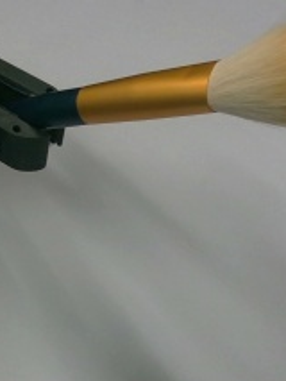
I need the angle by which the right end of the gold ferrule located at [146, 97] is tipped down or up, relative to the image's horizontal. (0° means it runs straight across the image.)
Up by 7°.
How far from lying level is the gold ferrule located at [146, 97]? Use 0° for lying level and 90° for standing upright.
15°.
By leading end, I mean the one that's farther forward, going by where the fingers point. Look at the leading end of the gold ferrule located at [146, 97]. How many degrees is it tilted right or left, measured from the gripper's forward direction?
Left by 53°.
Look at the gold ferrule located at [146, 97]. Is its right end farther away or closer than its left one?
Closer.
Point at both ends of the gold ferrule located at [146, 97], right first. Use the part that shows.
[216, 89] and [78, 105]
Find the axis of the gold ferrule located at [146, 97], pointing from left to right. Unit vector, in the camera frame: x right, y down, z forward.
(0.85, 0.04, -0.53)
